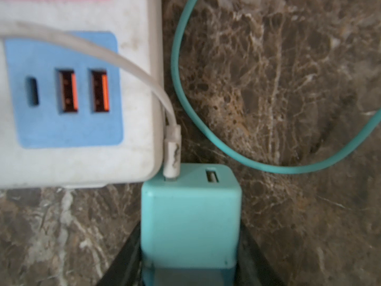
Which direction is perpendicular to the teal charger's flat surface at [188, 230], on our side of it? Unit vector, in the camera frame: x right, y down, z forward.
(0.06, 0.23, -0.97)
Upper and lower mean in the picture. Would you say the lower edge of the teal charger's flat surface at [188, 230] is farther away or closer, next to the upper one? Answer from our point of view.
farther away
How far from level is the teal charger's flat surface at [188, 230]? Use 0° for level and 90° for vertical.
2 deg
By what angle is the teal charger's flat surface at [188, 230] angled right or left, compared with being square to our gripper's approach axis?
3 deg right
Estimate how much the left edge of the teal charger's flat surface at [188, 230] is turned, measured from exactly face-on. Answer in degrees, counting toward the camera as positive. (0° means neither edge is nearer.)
4
